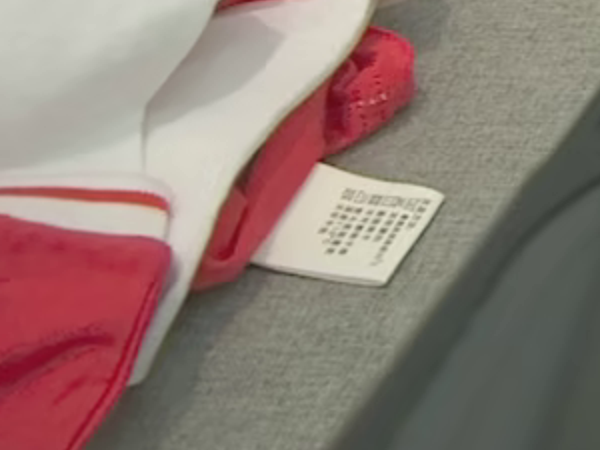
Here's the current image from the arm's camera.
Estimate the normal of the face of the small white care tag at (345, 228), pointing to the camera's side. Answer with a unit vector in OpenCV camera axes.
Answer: (-0.27, -0.61, -0.75)
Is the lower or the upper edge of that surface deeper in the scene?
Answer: Upper
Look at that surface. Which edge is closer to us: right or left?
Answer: Right
